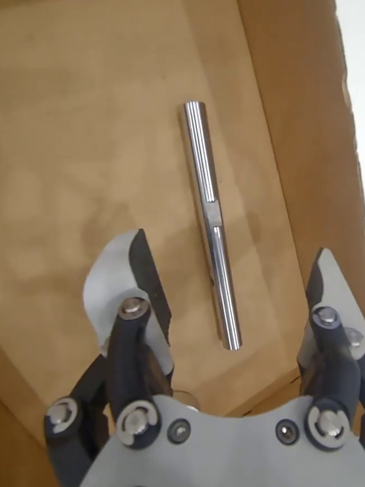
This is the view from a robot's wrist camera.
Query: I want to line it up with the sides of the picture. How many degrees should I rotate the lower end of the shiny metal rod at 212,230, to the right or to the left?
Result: turn it 10 degrees left
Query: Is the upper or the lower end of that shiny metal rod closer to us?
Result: upper
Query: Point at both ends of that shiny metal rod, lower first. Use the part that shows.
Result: 234,350 and 190,101
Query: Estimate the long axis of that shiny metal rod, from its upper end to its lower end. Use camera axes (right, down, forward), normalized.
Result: (0.20, 0.96, 0.21)
